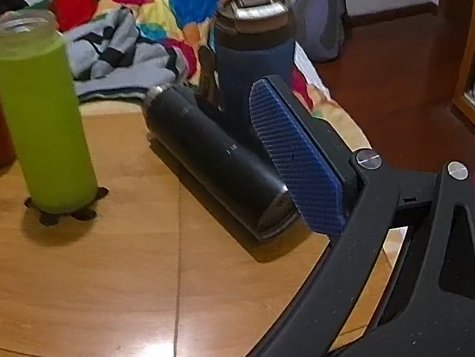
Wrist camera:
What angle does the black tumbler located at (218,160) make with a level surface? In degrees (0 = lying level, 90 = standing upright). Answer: 0 degrees
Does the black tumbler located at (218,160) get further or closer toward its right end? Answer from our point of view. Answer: closer
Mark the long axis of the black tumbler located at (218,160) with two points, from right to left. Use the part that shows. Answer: (290,224) and (147,92)
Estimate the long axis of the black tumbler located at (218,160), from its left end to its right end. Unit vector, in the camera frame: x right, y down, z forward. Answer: (0.60, 0.57, -0.57)
